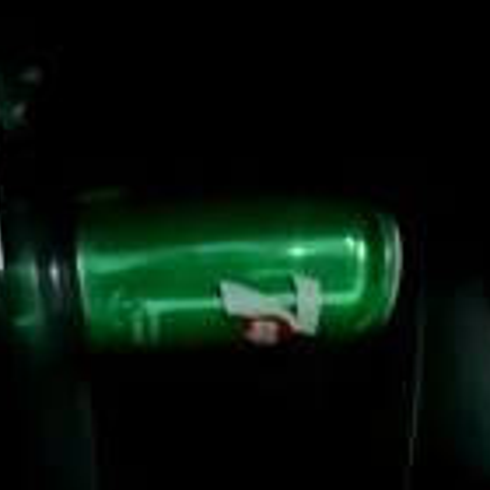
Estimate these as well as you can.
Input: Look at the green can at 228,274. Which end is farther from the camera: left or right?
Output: Right.
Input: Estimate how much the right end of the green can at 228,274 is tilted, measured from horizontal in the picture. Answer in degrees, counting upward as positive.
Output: 2
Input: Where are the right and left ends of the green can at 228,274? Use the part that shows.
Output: 401,275 and 64,285
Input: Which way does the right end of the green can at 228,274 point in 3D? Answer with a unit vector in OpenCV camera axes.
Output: [0.98, -0.02, 0.18]
